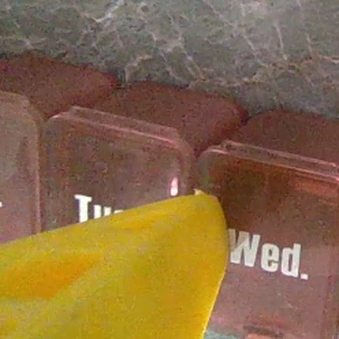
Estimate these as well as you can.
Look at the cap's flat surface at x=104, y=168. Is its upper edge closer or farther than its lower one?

Closer.

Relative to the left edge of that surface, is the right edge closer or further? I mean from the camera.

Closer.

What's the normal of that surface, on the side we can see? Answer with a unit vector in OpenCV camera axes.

[-0.52, 0.41, -0.75]

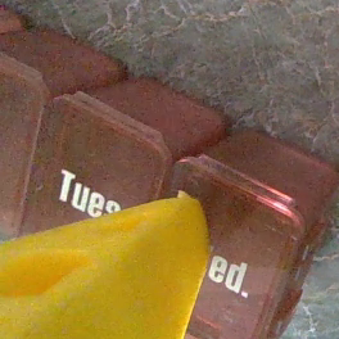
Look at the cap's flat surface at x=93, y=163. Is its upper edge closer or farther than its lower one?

Closer.

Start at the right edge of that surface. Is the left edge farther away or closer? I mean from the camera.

Farther away.

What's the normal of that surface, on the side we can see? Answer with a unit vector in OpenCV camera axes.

[-0.60, 0.35, -0.72]

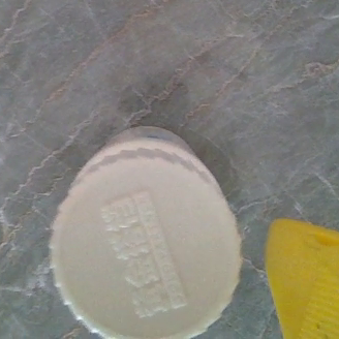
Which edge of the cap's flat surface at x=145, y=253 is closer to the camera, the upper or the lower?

Upper.

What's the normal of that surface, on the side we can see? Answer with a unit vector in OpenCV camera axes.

[0.03, 0.10, -0.99]

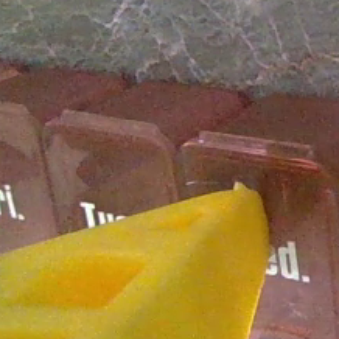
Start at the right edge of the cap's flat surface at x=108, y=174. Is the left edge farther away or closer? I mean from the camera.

Farther away.

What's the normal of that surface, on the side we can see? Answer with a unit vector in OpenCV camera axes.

[-0.64, 0.42, -0.64]

